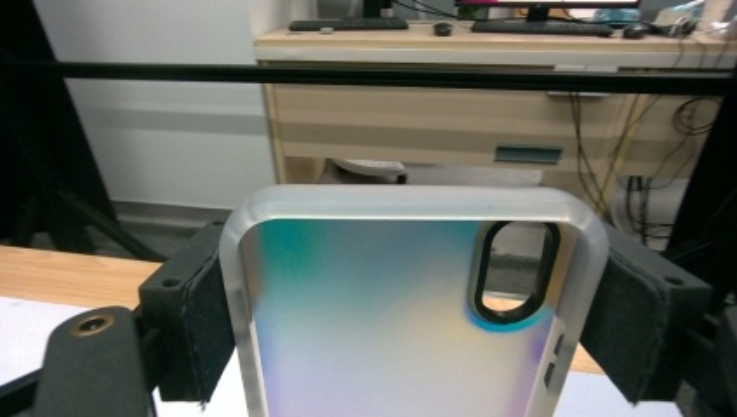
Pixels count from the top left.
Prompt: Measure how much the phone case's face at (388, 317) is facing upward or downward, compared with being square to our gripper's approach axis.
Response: 8° down

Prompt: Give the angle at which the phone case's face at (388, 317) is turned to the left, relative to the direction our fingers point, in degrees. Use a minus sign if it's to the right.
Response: -3

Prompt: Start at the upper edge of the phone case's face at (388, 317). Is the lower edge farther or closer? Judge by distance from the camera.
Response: farther

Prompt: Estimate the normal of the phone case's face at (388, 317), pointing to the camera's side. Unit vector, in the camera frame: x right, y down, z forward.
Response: (0.05, 0.44, -0.90)

